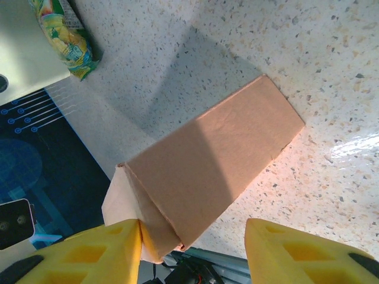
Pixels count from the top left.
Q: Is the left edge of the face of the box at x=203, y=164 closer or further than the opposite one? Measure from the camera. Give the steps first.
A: Normal (right, down, forward): (0.40, -0.31, -0.86)
Result: closer
